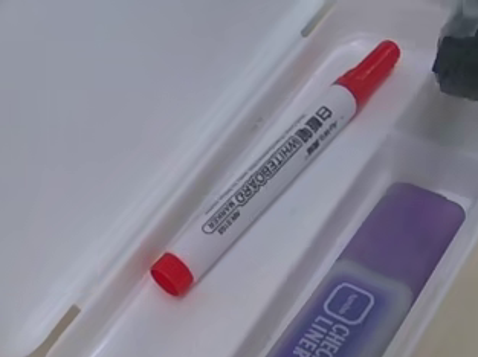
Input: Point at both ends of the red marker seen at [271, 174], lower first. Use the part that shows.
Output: [162, 287] and [396, 45]
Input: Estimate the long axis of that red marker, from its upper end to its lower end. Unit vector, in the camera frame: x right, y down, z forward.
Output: x=-0.65, y=0.64, z=-0.40
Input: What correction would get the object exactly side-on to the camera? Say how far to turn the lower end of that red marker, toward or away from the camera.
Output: Turn it 28° away from the camera.
